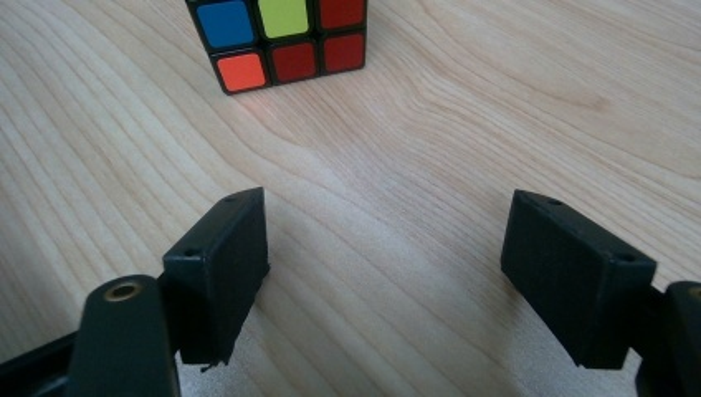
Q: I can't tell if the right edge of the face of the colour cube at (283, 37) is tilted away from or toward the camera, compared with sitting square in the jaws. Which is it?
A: Away.
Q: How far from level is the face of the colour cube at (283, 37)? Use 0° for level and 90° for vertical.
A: 86°.
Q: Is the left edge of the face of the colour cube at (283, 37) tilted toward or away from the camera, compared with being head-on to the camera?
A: Toward.
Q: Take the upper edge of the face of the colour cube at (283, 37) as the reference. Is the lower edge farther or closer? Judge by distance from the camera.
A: Farther.
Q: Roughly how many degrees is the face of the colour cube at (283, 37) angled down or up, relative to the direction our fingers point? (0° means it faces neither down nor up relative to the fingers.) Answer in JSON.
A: {"direction": "down", "degrees": 39}
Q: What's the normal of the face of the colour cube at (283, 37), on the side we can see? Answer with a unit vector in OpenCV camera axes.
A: [0.27, 0.81, -0.53]
